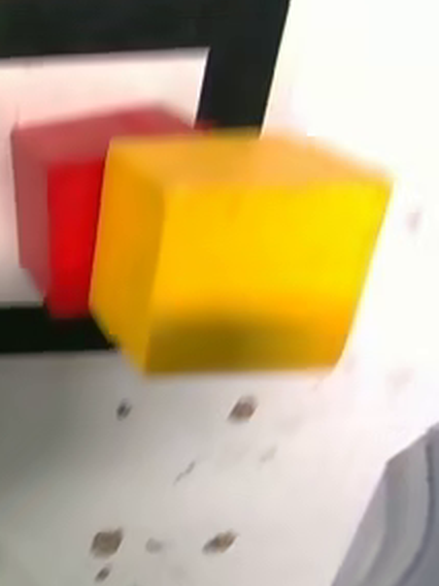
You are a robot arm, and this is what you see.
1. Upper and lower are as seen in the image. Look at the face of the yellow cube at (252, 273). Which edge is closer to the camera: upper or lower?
Upper.
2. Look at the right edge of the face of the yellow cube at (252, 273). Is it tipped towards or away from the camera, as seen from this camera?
Away.
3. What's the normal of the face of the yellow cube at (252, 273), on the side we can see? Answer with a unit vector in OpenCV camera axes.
[0.38, 0.41, -0.83]
